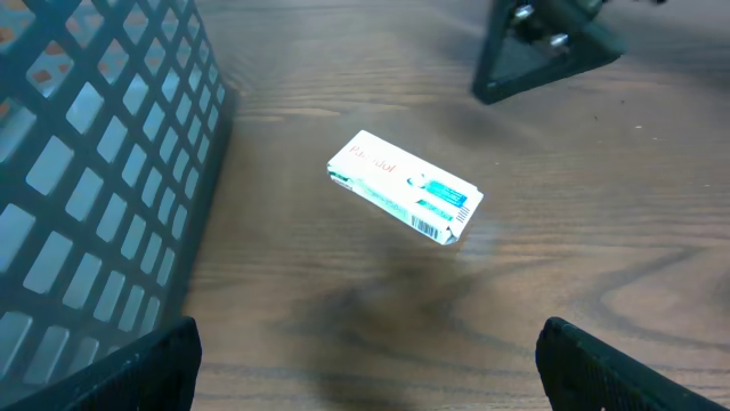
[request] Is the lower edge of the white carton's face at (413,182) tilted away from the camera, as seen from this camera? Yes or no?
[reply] No.
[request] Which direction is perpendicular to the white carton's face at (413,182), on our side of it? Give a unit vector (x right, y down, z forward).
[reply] [-0.14, -0.50, -0.85]
